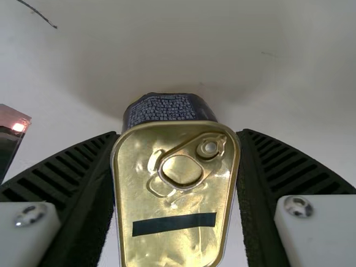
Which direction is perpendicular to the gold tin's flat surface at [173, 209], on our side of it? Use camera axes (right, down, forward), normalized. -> [0.13, 0.29, -0.95]
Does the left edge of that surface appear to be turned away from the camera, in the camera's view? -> no
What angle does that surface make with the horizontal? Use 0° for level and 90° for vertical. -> 7 degrees
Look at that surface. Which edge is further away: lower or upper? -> lower
